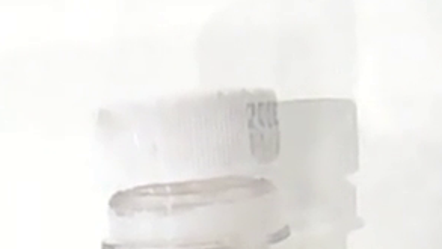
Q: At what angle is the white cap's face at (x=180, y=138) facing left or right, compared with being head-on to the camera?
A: left by 24°
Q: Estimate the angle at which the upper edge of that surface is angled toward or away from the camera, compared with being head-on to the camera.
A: toward by 5°
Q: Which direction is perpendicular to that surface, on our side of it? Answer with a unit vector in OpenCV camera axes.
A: [-0.36, 0.06, -0.93]
